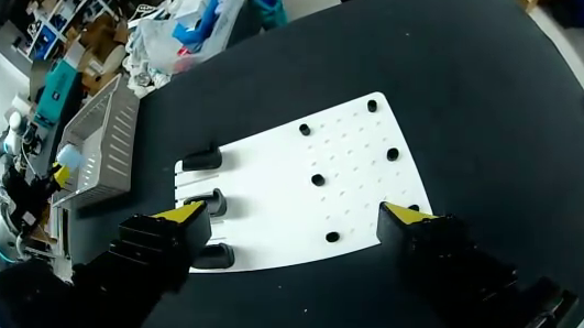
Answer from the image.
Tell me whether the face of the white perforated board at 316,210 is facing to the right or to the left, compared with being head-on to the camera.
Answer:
left
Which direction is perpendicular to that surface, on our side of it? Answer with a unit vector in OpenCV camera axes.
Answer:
[-0.31, -0.27, -0.91]
